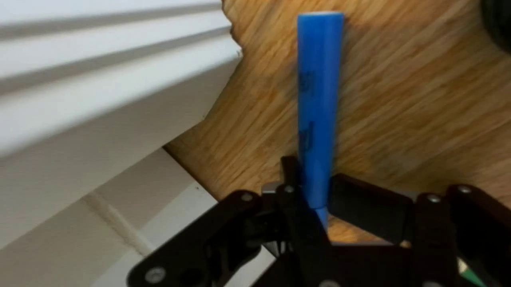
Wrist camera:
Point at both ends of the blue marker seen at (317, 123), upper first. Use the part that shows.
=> (318, 12) and (315, 228)
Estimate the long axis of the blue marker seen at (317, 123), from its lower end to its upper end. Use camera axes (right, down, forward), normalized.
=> [-0.08, -0.89, -0.45]
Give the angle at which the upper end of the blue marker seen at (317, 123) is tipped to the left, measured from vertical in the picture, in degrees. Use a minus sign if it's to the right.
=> -1
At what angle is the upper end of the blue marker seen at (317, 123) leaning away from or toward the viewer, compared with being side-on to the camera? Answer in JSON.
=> {"direction": "toward", "degrees": 26}
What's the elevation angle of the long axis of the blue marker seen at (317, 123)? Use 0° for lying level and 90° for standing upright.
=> 2°
